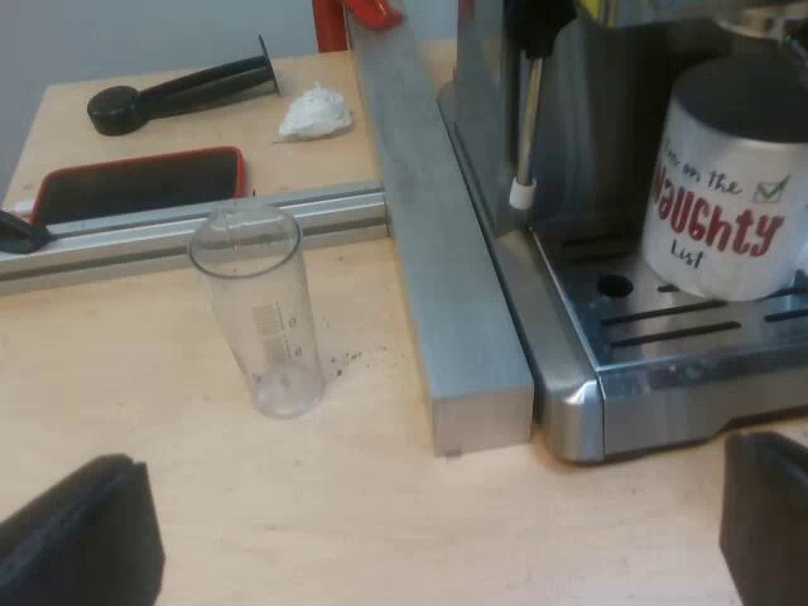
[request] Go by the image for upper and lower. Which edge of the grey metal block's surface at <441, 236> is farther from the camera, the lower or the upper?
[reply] The upper edge.
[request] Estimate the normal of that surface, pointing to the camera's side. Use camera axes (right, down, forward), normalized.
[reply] (-0.09, -0.70, -0.71)
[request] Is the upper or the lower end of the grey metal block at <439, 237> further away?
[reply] The upper end.
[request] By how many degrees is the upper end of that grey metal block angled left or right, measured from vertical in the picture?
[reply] 15° left.
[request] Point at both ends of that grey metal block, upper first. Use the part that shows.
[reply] <379, 10> and <496, 449>
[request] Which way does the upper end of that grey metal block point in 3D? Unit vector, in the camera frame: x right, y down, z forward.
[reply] (-0.14, -0.69, 0.71)
